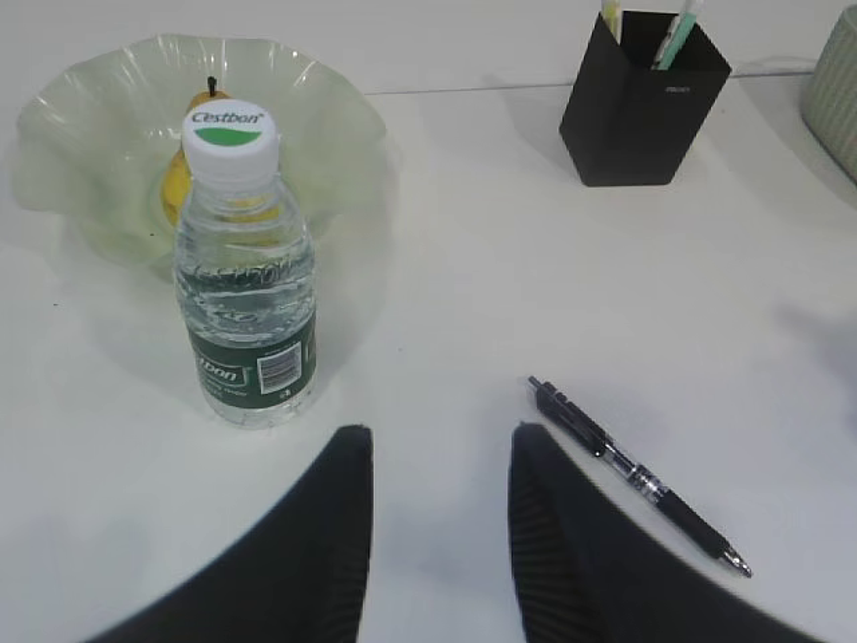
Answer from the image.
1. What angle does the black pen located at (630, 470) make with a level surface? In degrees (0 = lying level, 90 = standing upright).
0 deg
